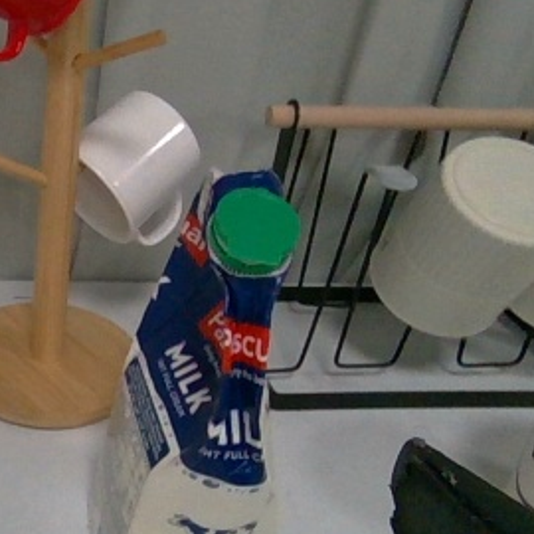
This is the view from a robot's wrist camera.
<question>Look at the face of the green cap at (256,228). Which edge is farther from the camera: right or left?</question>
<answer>Right</answer>
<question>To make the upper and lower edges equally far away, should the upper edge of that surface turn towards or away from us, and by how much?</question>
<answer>Turn it towards us by 36 deg</answer>
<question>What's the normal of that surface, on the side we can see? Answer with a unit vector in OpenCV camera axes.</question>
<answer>[0.15, -0.54, -0.83]</answer>
